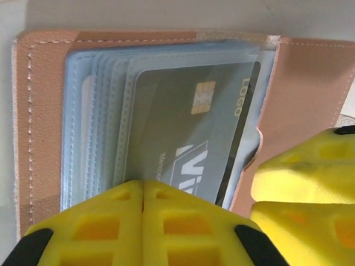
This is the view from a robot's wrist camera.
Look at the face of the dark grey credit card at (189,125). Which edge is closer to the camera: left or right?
The left edge.
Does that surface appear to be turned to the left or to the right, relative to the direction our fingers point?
To the right.
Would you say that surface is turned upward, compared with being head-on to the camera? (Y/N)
N
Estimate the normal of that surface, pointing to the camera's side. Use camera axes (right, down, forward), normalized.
x=0.67, y=0.41, z=-0.62
